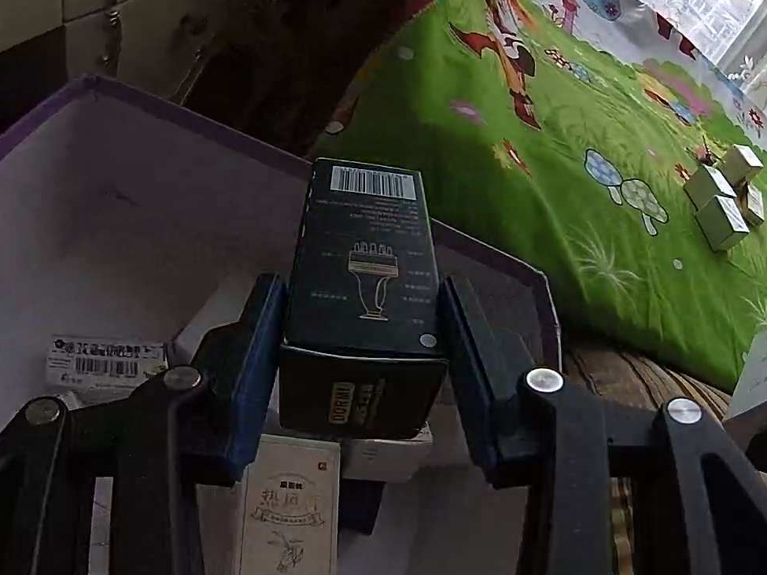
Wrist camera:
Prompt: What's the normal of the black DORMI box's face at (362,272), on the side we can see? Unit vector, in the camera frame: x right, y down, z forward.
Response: (0.14, -0.71, -0.69)

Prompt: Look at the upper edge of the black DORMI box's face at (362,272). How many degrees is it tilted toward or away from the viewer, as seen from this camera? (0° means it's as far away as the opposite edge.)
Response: 47° away from the viewer.

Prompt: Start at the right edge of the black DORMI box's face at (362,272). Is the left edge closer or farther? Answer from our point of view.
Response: Closer.

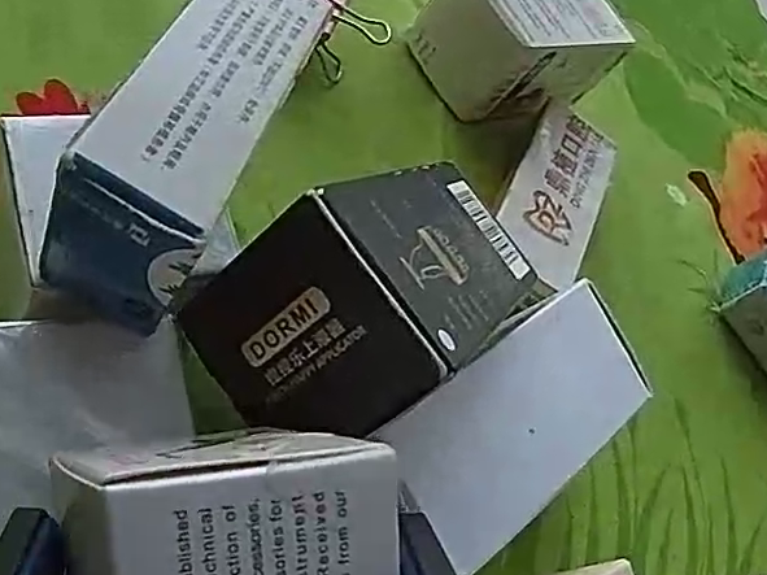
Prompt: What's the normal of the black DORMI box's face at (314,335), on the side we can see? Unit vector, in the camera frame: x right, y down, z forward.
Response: (-0.32, 0.23, -0.92)

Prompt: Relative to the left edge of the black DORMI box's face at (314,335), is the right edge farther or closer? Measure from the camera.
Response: Closer.

